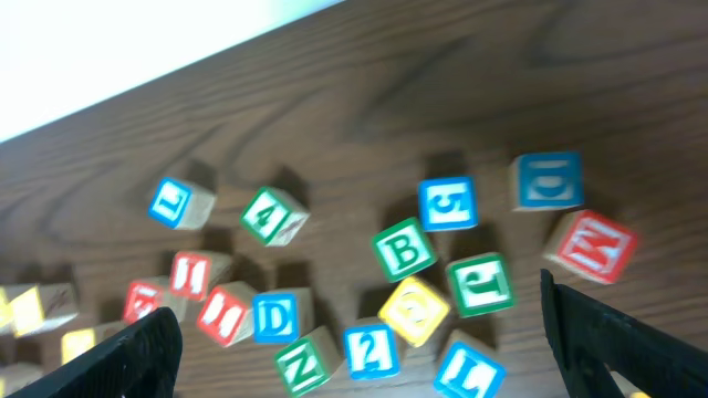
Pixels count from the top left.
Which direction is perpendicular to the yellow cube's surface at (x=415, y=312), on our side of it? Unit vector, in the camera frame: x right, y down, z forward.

[-0.25, -0.11, -0.96]

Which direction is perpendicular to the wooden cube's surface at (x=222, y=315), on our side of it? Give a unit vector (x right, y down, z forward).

[-0.23, -0.13, -0.96]

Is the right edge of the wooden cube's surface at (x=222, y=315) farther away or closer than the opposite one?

Closer

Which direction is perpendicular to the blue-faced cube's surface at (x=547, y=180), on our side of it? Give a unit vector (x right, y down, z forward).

[-0.27, -0.12, -0.96]

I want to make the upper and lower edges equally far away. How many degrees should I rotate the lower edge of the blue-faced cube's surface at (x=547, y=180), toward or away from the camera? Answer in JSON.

{"turn": "away", "degrees": 10}

